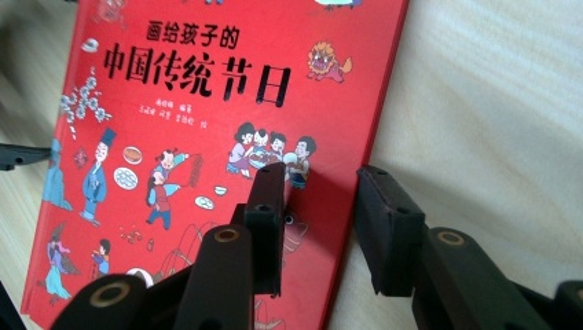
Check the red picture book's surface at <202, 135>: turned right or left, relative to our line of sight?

left

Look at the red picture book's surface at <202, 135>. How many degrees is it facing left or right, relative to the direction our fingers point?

left by 22 deg

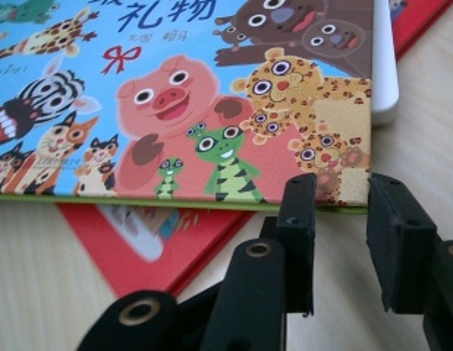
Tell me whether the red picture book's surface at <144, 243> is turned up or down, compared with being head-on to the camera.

up

